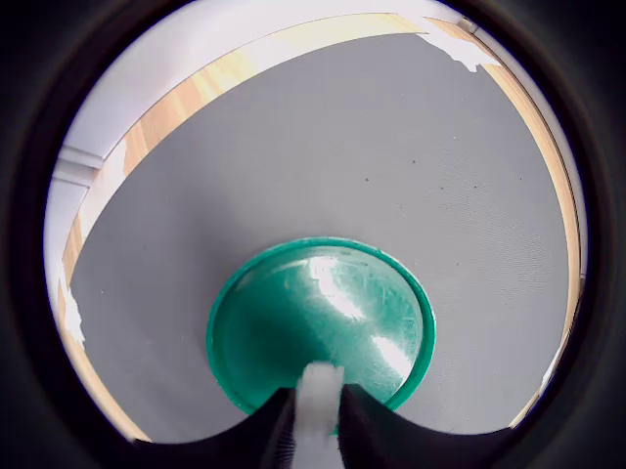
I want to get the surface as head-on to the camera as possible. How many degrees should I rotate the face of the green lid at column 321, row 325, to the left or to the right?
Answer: turn it left by 2°
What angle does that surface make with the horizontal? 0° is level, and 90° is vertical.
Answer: 1°
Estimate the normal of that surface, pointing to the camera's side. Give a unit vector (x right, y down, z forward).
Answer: (0.01, -0.04, -1.00)
